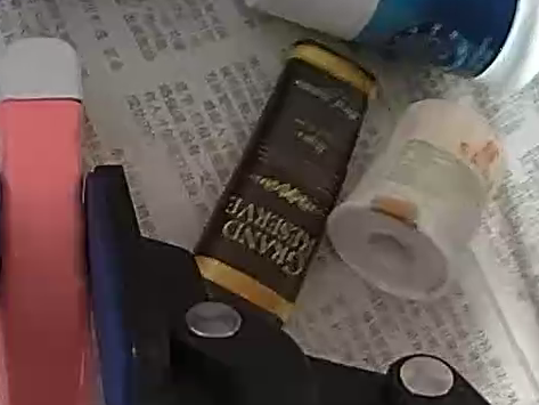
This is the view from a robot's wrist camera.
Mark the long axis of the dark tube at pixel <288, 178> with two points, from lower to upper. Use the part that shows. <237, 306> and <332, 48>
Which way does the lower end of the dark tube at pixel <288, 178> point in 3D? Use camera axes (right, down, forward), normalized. (-0.32, 0.85, -0.41)
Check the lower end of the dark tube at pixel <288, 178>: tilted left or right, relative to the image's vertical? left
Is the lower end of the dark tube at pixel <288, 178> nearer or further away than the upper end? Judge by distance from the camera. nearer
